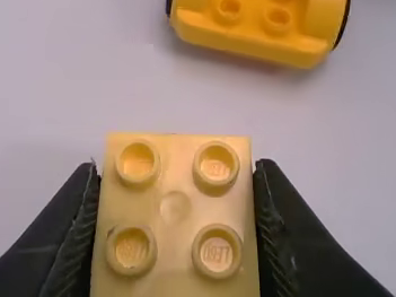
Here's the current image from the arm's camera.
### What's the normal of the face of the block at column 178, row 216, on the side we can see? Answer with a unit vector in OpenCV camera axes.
[0.03, -0.32, -0.95]

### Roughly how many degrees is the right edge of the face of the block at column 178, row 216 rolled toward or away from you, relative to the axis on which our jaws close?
toward me by 2°

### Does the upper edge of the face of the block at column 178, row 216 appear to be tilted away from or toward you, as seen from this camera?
away from me

